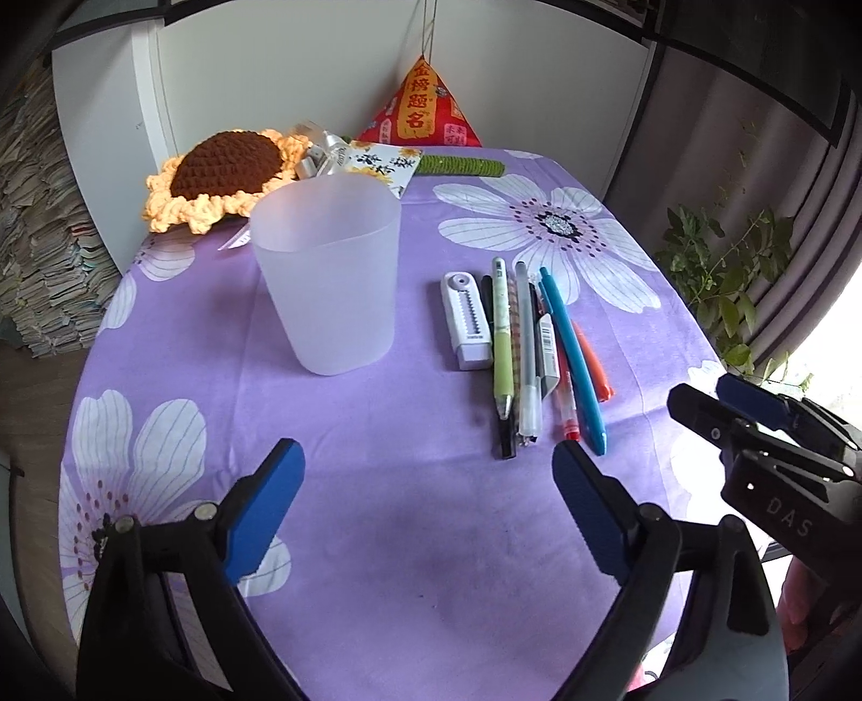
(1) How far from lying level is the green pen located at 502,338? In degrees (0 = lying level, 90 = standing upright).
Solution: 1 degree.
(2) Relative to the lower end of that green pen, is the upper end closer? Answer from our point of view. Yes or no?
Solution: No.
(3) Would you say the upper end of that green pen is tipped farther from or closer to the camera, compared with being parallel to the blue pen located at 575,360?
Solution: Farther from the camera.
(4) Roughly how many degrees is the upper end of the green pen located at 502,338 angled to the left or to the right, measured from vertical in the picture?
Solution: To the left by 2 degrees.
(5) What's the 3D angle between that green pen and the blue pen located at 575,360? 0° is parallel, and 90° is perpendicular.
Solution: 15 degrees.
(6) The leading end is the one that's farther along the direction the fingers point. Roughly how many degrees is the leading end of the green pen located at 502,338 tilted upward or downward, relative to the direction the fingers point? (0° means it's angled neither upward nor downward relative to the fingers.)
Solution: Upward by 40 degrees.
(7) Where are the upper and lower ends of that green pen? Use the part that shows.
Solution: 498,257 and 503,419
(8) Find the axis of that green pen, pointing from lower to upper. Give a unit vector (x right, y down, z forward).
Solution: [0.10, -0.82, 0.57]
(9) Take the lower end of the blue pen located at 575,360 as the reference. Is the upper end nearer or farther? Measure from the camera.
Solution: Farther.
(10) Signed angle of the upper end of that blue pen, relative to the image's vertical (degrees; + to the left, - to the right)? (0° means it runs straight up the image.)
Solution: 18
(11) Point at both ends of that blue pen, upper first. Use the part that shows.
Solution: 541,267 and 601,455
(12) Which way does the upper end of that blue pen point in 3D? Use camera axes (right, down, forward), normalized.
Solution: [-0.12, -0.88, 0.46]
